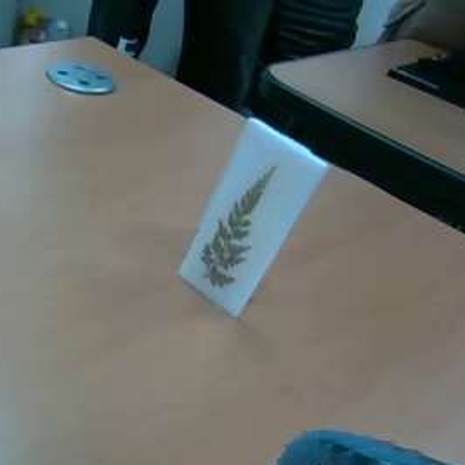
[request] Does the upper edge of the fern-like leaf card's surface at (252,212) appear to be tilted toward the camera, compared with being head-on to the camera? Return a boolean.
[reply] true
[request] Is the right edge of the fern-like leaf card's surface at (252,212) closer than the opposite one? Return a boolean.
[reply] true
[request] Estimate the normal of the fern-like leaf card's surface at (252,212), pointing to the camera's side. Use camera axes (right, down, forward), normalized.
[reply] x=-0.48, y=0.16, z=-0.86
